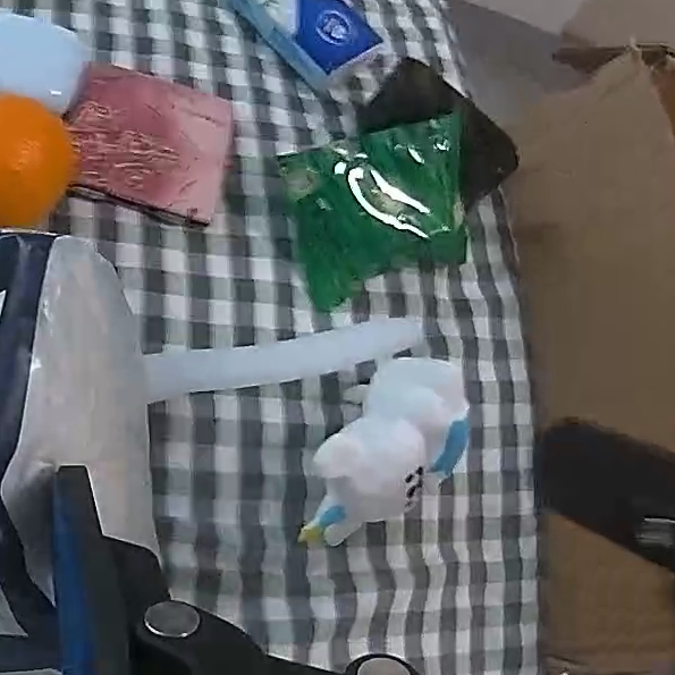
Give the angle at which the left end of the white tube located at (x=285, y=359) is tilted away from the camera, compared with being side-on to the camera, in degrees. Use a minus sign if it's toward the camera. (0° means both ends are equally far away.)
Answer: -27
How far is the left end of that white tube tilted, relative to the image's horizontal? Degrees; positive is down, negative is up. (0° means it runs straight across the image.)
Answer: 10
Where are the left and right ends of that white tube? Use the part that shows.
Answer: (x=144, y=384) and (x=425, y=332)
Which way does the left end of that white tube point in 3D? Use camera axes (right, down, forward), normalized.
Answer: [-0.85, 0.15, -0.51]
